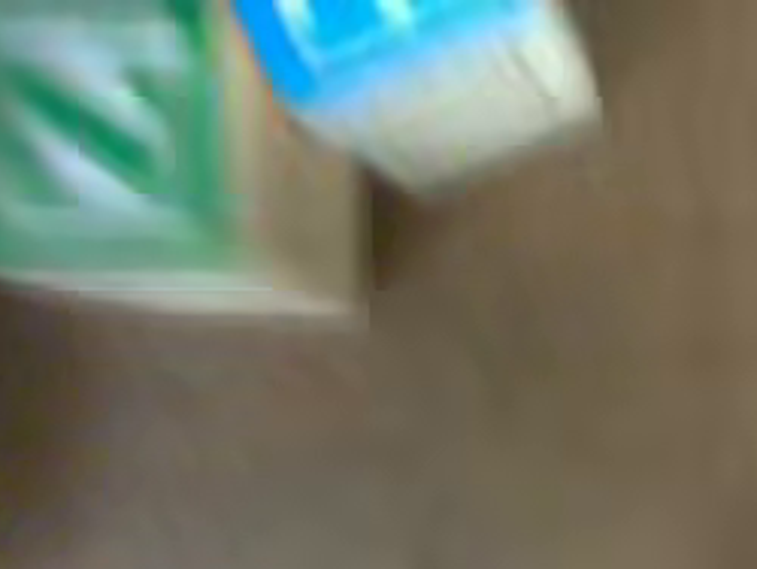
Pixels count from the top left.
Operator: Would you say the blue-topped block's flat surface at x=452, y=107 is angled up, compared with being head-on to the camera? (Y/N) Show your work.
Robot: Normal (right, down, forward): x=0.35, y=0.89, z=-0.29
Result: N
